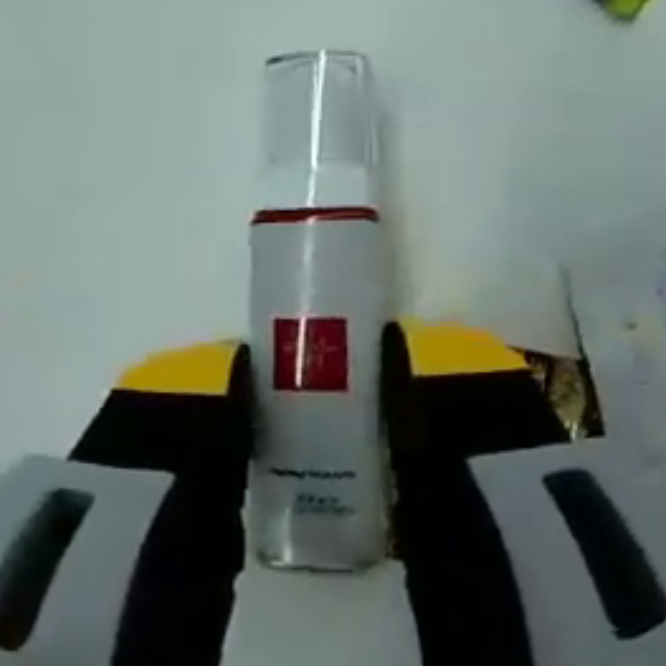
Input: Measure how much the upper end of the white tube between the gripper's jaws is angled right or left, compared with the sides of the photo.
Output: 1° right
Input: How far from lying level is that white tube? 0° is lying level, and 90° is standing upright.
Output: 1°
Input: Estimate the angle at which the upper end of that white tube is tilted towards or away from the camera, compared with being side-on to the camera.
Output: 2° away
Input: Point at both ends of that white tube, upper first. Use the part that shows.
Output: (318,51) and (313,569)
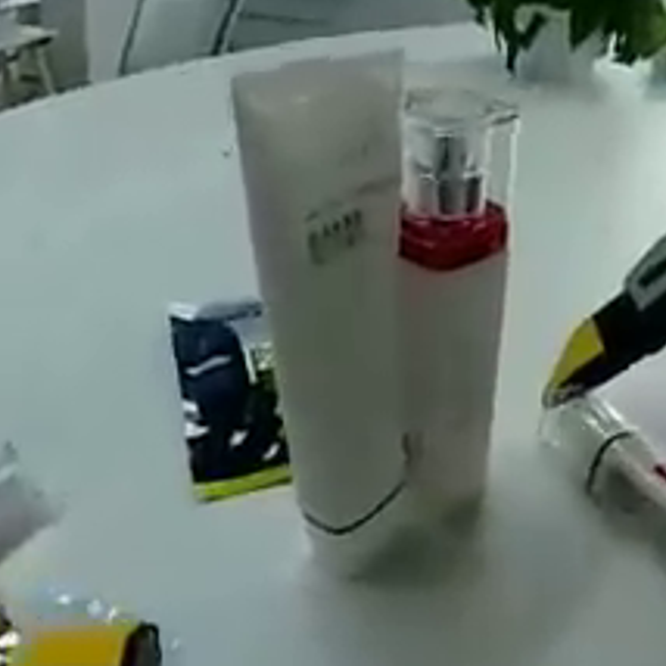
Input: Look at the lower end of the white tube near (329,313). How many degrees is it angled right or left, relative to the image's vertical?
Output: 6° right
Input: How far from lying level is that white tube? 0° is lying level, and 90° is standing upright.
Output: 87°
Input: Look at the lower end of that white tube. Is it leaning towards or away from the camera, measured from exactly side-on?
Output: away
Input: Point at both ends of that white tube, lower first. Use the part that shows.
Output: (366,567) and (315,57)
